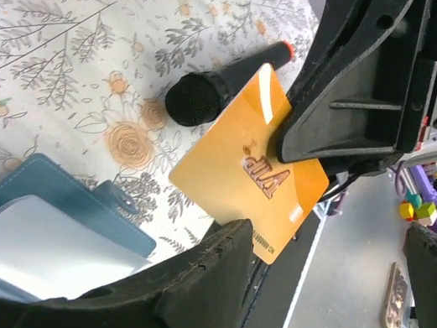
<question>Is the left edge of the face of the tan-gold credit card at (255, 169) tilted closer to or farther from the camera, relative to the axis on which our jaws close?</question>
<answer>closer</answer>
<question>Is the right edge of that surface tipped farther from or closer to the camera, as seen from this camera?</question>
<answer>farther</answer>
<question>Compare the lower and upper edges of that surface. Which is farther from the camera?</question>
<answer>lower</answer>
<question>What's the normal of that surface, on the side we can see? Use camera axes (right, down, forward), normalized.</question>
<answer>(0.60, 0.25, -0.76)</answer>
